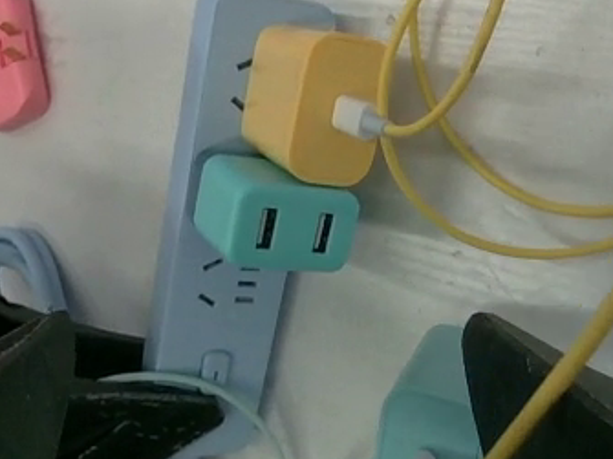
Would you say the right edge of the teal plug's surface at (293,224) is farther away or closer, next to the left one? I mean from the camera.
farther away
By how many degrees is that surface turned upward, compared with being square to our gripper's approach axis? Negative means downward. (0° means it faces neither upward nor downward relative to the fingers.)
30
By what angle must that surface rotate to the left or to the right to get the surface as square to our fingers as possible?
turn it left by 20 degrees
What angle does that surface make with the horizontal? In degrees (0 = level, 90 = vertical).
57 degrees
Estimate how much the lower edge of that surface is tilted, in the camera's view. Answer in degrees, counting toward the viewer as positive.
-19
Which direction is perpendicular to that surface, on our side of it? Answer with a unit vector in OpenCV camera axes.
x=0.33, y=0.31, z=-0.89
